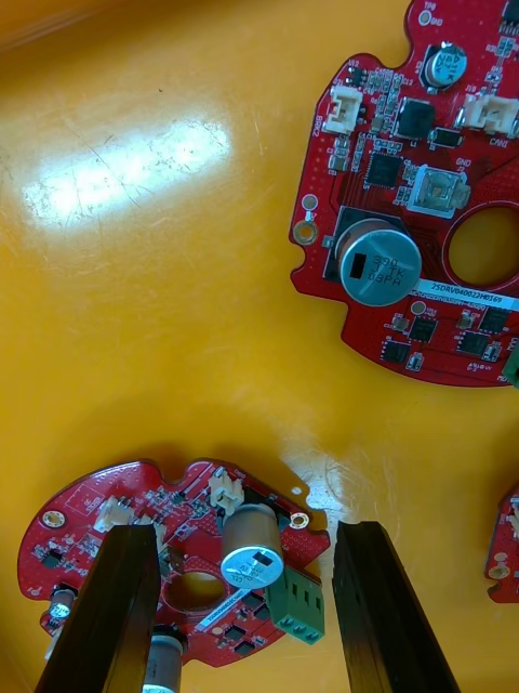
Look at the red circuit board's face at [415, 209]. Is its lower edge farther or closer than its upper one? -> farther
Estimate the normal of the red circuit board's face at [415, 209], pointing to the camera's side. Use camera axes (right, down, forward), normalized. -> x=-0.08, y=0.46, z=-0.88
